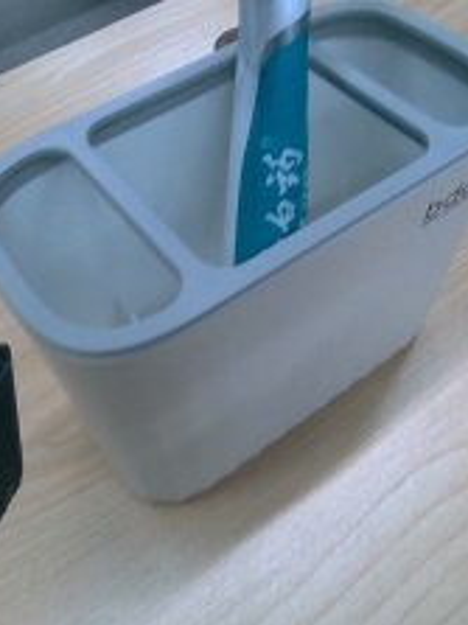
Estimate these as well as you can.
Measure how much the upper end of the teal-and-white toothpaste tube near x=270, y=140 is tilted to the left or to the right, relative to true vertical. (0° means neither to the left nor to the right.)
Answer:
1 degree left.
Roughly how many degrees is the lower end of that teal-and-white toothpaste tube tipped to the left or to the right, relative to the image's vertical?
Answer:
1 degree left.
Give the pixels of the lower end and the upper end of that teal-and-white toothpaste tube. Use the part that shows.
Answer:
x=267, y=263 and x=273, y=1
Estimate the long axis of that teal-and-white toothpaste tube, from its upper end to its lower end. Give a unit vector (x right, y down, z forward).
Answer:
x=0.00, y=0.95, z=0.30
